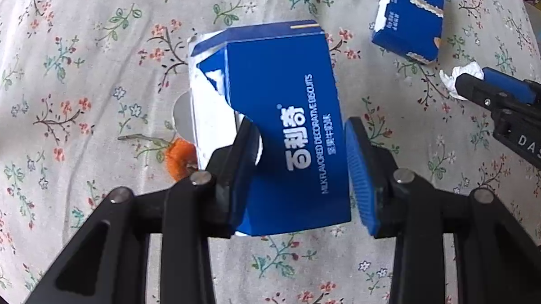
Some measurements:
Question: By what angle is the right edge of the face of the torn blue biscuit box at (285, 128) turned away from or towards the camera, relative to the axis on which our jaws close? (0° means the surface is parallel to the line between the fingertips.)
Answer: Away by 6°

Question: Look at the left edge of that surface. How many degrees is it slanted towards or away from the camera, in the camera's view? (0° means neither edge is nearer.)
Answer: Towards by 4°

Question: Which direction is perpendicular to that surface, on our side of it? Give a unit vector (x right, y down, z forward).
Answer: (0.01, 0.13, -0.99)

